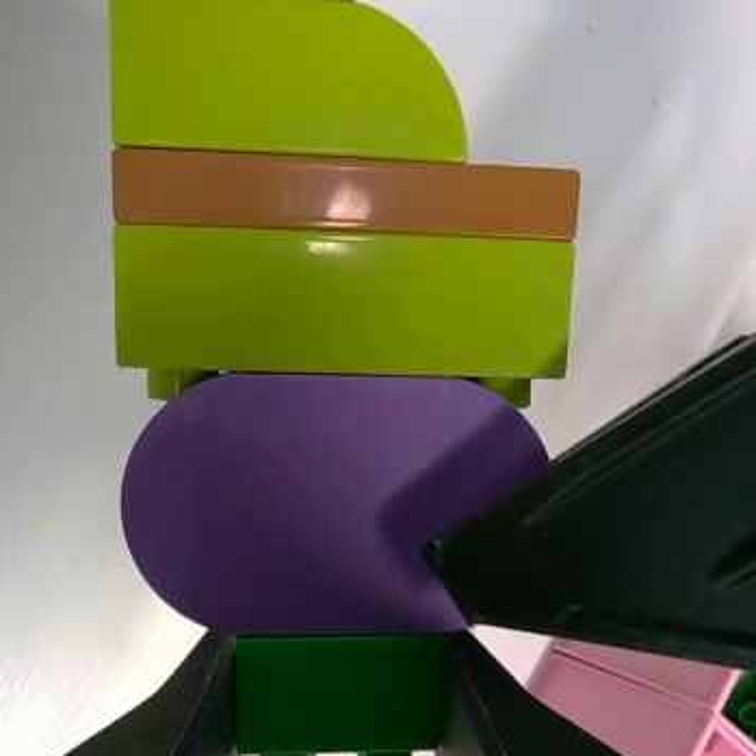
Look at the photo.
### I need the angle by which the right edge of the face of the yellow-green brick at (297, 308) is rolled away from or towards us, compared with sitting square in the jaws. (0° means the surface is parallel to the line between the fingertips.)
away by 2 deg

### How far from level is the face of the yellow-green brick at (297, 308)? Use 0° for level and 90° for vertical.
29 deg

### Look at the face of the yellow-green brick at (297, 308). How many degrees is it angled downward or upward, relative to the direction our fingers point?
up by 38 deg

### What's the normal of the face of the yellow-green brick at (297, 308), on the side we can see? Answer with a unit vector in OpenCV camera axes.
(0.08, 0.02, -1.00)

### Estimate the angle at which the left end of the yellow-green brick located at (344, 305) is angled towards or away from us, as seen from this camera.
towards by 3 deg

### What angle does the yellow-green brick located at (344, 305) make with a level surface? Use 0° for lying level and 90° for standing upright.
28 deg

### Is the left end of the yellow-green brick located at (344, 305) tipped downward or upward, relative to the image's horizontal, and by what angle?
up by 2 deg

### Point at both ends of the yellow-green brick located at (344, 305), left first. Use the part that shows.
(115, 297) and (570, 314)

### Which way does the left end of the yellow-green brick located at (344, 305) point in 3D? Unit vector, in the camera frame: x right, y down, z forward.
(-1.00, -0.03, -0.08)

